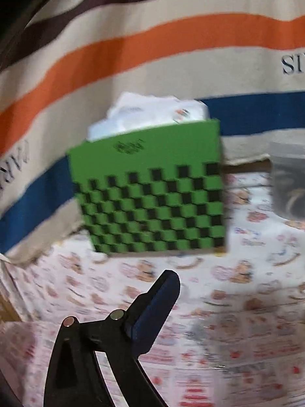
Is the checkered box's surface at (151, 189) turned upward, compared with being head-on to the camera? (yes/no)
no
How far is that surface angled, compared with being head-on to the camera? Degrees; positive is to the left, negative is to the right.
18
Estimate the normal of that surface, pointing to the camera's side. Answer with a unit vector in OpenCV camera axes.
(-0.29, 0.37, -0.88)
